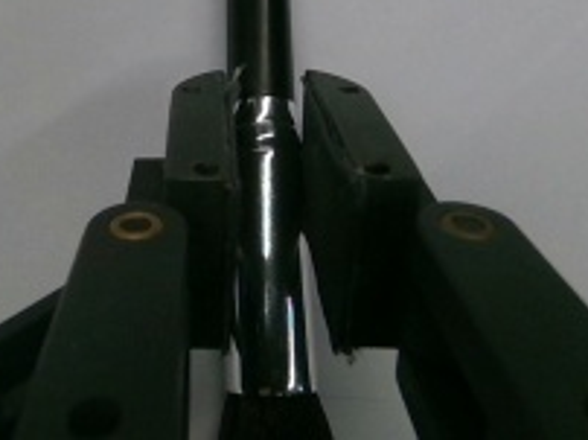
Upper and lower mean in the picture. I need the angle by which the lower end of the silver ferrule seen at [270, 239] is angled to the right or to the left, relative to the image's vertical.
0 degrees
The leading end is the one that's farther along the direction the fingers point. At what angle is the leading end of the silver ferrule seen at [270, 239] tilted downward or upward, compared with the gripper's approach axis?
up by 52 degrees
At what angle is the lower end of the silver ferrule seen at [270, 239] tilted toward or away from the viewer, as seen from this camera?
toward by 8 degrees
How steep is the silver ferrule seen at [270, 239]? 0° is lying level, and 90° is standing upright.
2 degrees
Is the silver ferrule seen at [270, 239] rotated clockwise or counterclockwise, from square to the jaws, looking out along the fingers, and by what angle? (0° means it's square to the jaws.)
CW by 3 degrees
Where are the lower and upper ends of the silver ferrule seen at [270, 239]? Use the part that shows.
[269, 395] and [271, 97]
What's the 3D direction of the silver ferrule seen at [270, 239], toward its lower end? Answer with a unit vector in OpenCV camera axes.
[-0.01, 0.99, -0.17]
